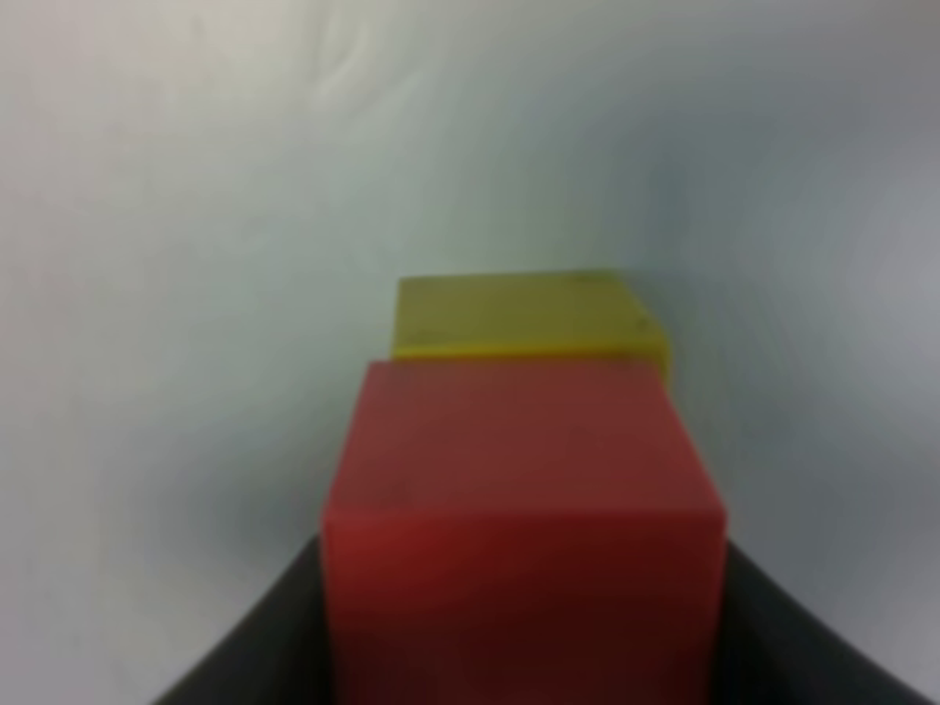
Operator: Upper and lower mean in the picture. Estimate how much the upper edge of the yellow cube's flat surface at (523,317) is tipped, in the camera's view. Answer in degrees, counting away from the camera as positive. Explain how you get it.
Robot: Normal (right, down, forward): (-0.01, -0.92, -0.38)
Result: 70
